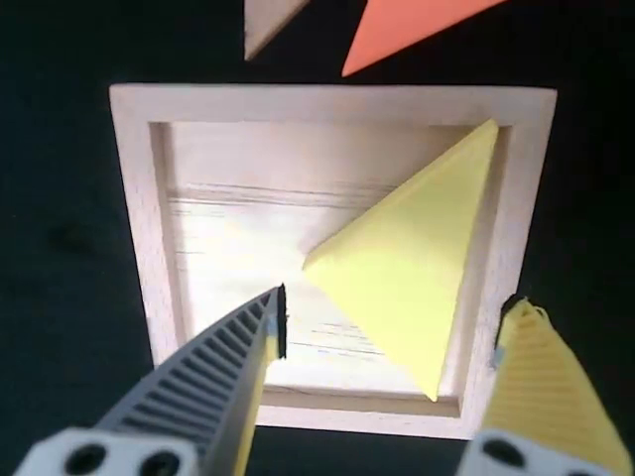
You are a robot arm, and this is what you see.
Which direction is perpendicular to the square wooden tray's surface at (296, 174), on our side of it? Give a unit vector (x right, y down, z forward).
[-0.09, 0.39, -0.92]
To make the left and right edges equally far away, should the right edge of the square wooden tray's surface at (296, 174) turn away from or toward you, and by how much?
turn it 8 degrees away from me
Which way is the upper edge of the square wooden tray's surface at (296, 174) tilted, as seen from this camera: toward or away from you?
toward me
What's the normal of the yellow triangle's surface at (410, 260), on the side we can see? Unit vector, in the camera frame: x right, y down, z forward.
[-0.10, 0.39, -0.92]
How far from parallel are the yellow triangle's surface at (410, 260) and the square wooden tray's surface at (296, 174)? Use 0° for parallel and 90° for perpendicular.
0 degrees
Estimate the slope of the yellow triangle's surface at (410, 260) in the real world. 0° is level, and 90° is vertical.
0 degrees
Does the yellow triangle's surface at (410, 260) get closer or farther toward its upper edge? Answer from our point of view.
closer
